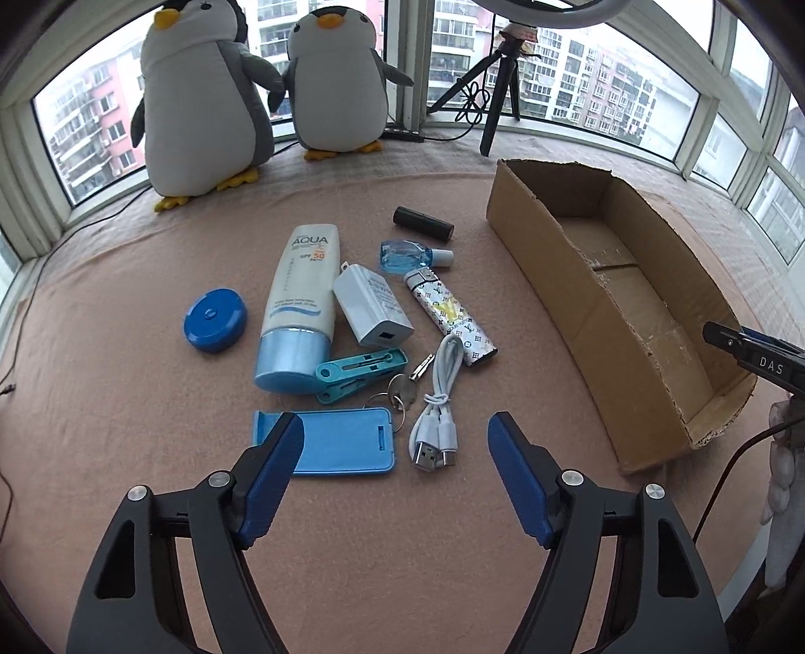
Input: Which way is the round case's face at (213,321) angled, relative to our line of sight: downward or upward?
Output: upward
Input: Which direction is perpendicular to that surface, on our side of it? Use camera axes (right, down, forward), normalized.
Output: x=0.06, y=-0.56, z=-0.83
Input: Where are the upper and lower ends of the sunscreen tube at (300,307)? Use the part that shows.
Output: (319,221) and (287,394)
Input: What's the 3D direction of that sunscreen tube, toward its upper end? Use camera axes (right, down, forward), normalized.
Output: x=-0.06, y=-0.81, z=0.58
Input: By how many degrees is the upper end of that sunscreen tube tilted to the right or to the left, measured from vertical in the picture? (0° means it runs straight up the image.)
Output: 10° to the right
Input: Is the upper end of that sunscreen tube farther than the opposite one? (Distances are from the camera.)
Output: yes
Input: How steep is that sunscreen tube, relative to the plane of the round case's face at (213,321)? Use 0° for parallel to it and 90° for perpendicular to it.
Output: 2°
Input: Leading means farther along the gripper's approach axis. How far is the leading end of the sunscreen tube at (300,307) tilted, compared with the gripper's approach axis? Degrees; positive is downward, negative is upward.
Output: -40
